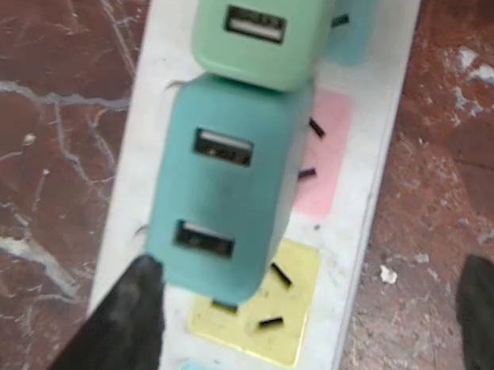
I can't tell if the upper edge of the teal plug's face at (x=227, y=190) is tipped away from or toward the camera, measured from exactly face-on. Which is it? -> toward
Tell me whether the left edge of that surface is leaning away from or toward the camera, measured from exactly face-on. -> away
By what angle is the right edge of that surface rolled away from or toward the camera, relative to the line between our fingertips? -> 8 deg toward
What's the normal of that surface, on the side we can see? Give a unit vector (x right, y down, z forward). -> x=-0.22, y=0.32, z=-0.92
